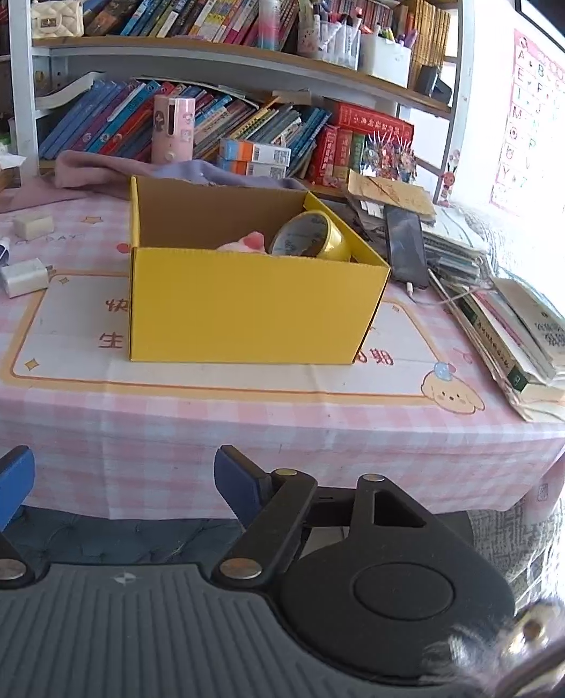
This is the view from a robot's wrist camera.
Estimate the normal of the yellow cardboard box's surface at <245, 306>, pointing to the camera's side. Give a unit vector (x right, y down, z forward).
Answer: [0.28, 0.66, -0.70]
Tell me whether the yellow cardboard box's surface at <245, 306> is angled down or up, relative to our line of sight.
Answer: Down
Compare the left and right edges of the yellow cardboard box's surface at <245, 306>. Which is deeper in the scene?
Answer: The right edge
